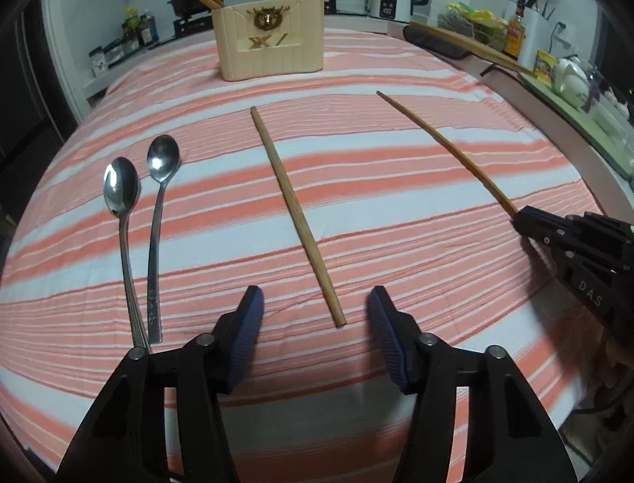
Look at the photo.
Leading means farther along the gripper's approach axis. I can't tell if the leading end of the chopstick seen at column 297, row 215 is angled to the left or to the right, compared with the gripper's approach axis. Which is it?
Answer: to the left
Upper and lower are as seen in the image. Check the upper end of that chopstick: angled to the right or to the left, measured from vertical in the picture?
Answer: to the left
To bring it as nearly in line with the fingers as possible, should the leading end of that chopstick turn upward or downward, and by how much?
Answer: turn it downward by 39 degrees
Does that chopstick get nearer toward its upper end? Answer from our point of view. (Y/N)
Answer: N
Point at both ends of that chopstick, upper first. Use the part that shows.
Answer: column 253, row 106 and column 343, row 325
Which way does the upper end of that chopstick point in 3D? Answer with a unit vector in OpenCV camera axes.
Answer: x=-0.35, y=-0.79, z=0.50
